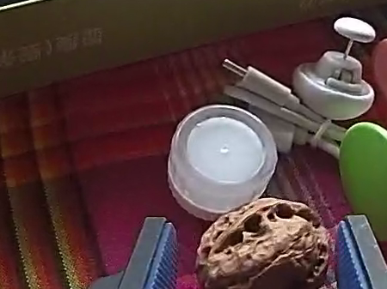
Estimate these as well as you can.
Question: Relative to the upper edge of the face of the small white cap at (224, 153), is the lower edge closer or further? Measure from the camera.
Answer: Closer.

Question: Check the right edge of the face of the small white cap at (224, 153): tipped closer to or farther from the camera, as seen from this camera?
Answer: Farther from the camera.

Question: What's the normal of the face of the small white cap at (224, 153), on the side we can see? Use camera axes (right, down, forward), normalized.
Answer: [0.16, -0.46, -0.87]

